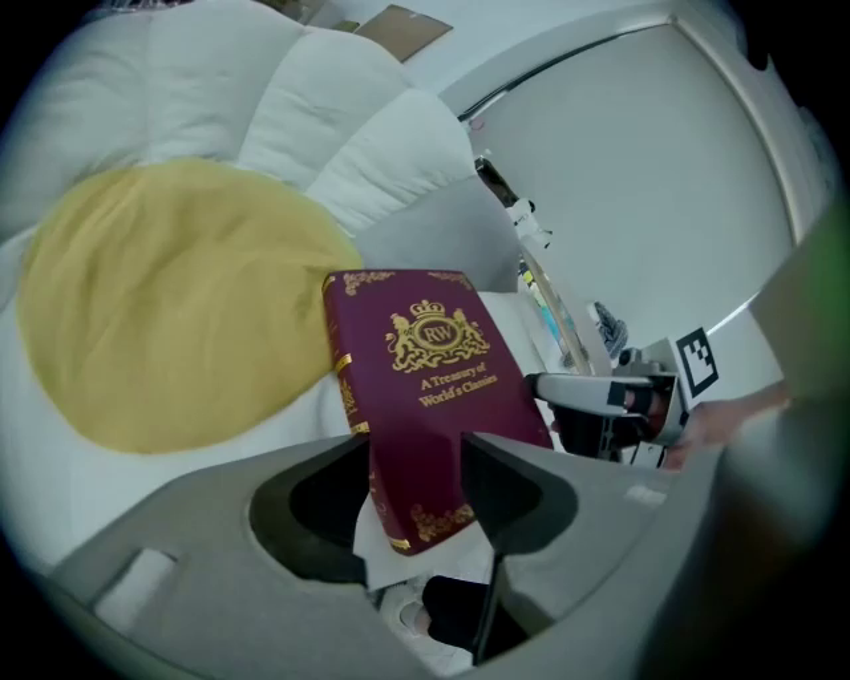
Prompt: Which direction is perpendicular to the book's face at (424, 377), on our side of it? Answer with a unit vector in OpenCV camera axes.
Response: [0.35, -0.50, -0.80]

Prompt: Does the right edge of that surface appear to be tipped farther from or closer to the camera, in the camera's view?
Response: Farther

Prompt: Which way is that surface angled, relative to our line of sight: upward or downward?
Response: Up

